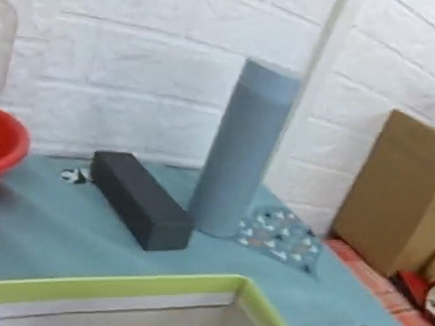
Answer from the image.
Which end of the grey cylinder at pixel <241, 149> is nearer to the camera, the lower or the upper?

the upper end

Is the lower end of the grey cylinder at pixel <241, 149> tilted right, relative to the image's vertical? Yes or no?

no

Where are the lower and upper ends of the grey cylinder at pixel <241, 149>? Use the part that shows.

<210, 234> and <272, 65>

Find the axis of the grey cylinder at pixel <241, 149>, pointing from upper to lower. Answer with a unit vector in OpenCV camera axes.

x=-0.31, y=0.90, z=0.31

